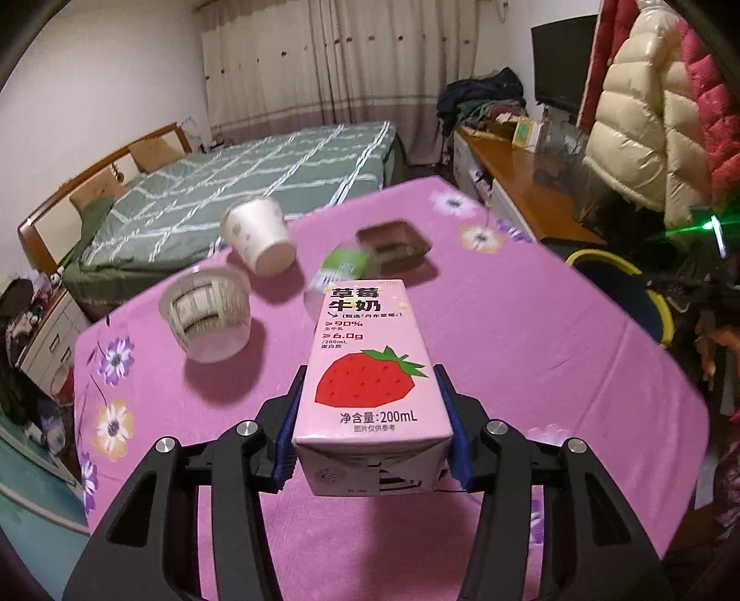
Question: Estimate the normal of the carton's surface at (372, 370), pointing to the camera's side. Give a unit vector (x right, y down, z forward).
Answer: [-0.01, -0.89, -0.45]

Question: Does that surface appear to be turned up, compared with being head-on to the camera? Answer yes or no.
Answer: Yes

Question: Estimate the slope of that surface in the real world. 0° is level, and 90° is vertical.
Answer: 18 deg

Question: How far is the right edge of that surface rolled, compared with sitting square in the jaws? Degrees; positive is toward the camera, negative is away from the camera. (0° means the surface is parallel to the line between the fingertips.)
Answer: 1

